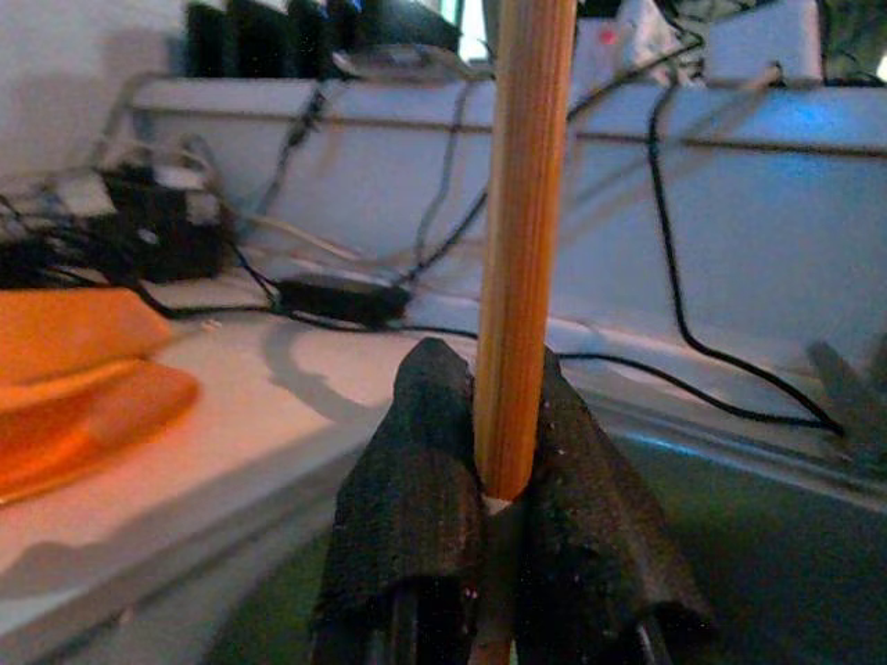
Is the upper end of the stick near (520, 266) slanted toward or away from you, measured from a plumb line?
away
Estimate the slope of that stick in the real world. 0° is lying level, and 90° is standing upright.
76 deg
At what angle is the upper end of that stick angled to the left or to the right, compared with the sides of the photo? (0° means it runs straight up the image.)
4 deg right
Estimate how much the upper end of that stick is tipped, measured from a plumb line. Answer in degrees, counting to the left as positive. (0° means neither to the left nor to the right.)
4
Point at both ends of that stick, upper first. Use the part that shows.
(536, 0) and (504, 508)
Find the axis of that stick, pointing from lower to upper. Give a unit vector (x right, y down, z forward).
(0.06, -1.00, -0.06)
